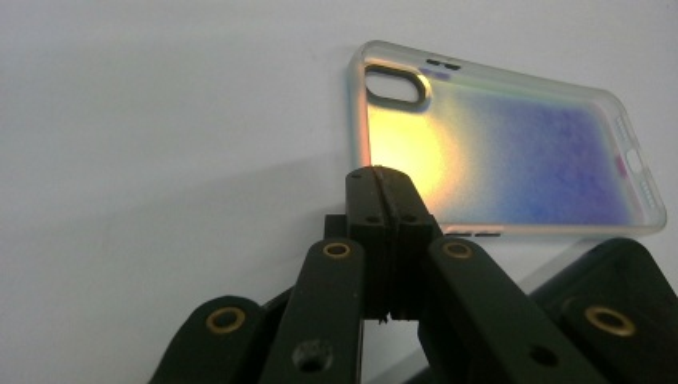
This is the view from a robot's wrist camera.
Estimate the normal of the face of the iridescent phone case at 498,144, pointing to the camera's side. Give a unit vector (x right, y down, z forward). [0.31, -0.30, -0.90]
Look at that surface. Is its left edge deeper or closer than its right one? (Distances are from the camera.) Closer
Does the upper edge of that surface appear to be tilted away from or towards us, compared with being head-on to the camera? Away from us
